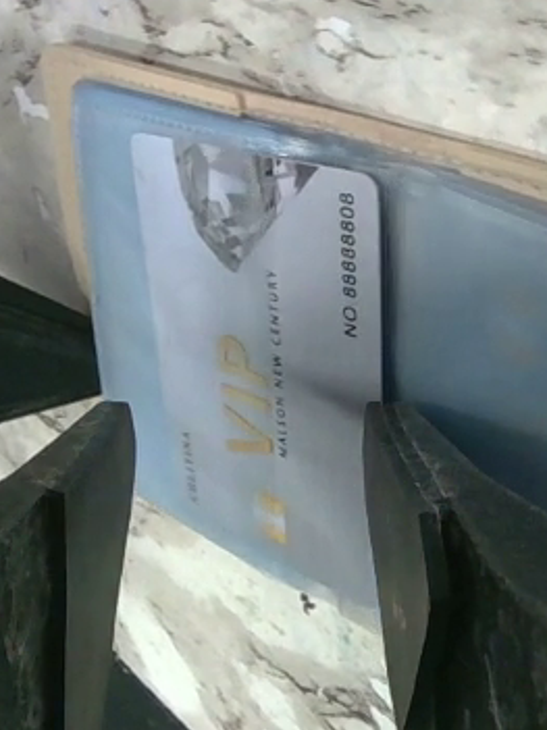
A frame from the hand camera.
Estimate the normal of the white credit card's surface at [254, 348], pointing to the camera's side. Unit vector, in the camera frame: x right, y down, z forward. [-0.65, 0.39, -0.65]
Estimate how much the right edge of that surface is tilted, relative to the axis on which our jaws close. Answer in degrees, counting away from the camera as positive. -40
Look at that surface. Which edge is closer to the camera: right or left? the right edge
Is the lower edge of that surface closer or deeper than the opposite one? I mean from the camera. deeper
